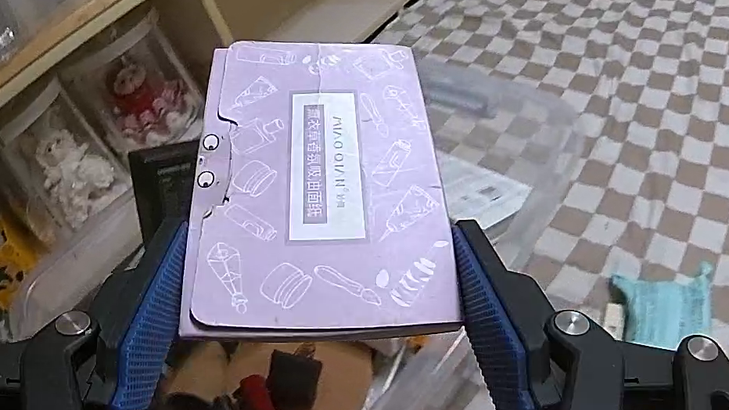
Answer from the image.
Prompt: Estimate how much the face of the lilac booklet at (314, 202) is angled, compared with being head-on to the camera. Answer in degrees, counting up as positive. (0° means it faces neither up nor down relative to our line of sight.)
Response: 28

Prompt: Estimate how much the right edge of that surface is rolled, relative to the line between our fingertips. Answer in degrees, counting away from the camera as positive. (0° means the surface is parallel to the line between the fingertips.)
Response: -1

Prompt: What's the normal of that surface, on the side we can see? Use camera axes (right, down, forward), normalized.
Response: [0.06, -0.46, -0.89]

